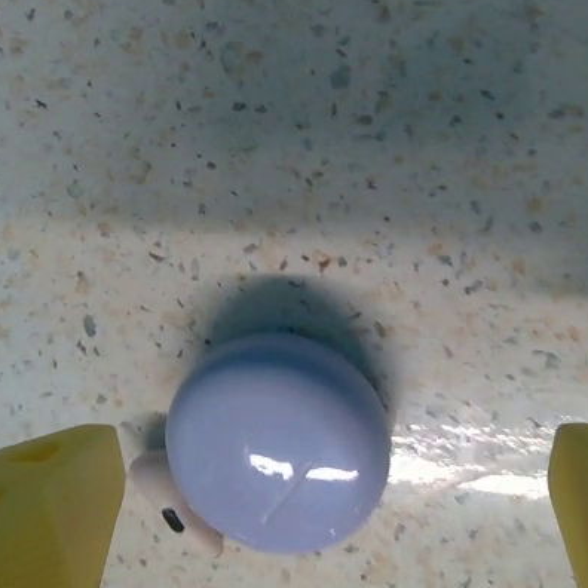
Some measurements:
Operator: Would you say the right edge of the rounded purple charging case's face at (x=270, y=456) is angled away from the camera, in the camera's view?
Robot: no
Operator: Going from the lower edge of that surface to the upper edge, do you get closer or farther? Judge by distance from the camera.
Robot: closer
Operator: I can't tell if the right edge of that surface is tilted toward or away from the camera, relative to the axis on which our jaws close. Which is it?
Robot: toward
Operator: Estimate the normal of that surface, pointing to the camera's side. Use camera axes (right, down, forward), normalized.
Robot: x=-0.26, y=0.24, z=-0.94
